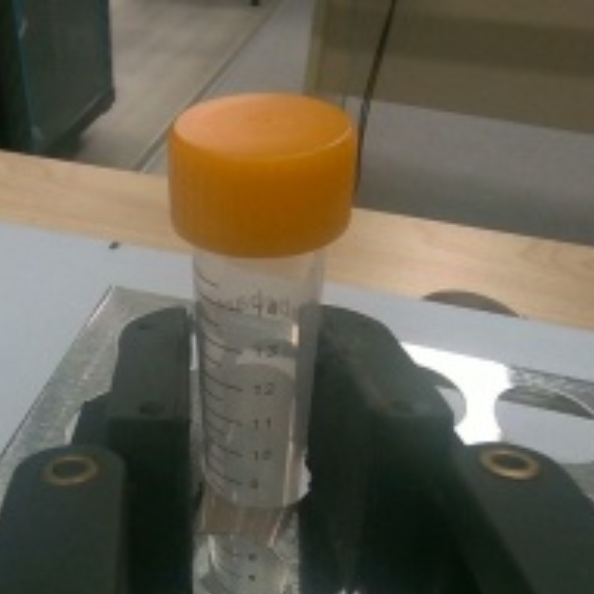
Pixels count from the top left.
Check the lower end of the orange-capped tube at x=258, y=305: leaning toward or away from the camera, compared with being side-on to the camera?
Away from the camera.
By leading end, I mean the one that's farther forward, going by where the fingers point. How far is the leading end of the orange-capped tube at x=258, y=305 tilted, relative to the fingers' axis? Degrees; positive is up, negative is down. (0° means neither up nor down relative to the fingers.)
-66
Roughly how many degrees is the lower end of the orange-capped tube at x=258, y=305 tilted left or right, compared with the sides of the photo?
2° left.
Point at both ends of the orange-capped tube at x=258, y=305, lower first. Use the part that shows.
x=250, y=505 and x=266, y=94
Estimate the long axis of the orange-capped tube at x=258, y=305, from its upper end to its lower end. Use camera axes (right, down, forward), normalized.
(-0.06, 0.81, 0.58)
